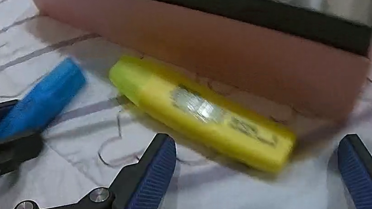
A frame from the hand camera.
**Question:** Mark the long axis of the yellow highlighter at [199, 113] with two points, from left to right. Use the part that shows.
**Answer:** [113, 63] and [287, 158]

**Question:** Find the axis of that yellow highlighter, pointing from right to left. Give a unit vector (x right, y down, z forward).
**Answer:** x=-0.78, y=-0.43, z=0.46

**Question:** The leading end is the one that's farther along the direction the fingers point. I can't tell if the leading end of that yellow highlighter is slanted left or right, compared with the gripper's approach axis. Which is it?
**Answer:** Left.

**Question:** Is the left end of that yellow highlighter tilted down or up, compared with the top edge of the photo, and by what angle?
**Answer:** Up by 29°.

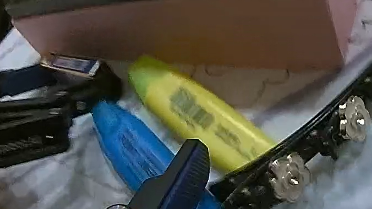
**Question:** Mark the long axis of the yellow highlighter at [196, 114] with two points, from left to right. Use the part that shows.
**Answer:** [132, 63] and [264, 161]

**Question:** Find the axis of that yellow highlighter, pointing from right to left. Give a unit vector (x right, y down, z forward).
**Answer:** x=-0.58, y=-0.42, z=0.70

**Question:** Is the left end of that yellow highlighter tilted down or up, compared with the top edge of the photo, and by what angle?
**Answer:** Up by 37°.

